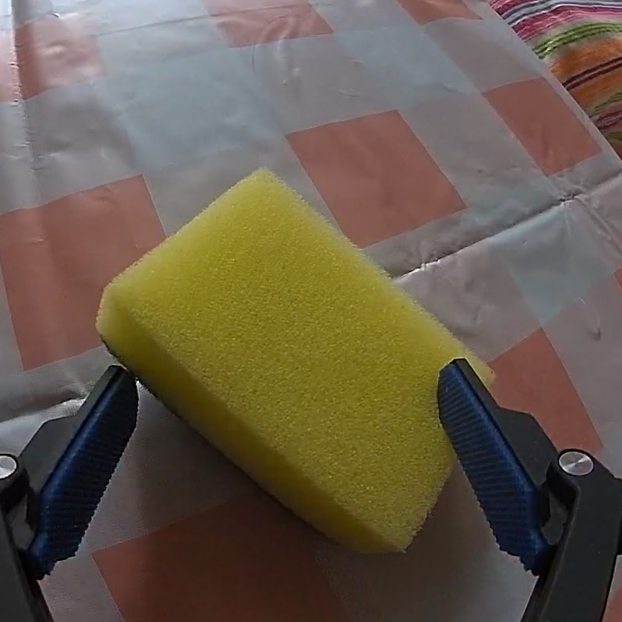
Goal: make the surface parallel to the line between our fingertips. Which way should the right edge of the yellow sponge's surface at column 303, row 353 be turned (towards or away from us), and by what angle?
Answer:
Turn it 16 deg towards us.
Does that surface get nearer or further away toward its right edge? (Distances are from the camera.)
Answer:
Further away.
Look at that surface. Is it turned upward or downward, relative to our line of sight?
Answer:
Upward.
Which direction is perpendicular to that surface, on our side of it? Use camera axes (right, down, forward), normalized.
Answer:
(0.34, -0.32, -0.89)
